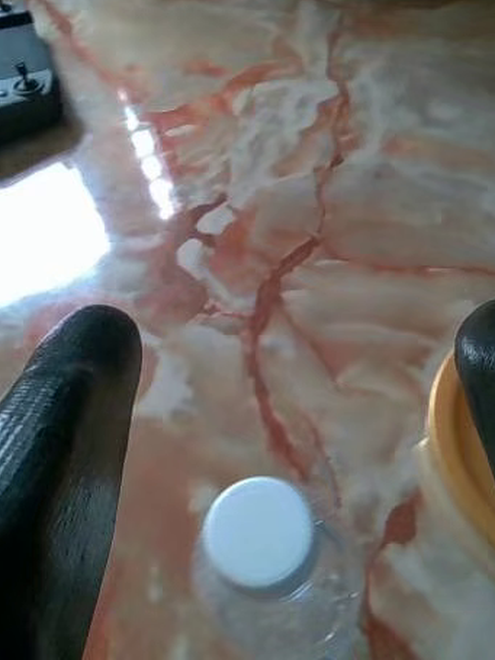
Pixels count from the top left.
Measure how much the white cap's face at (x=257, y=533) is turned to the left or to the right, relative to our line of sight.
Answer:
7 deg left
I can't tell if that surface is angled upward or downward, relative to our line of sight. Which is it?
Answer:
up
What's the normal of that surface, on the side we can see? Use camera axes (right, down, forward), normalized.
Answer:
x=-0.13, y=-0.50, z=-0.86
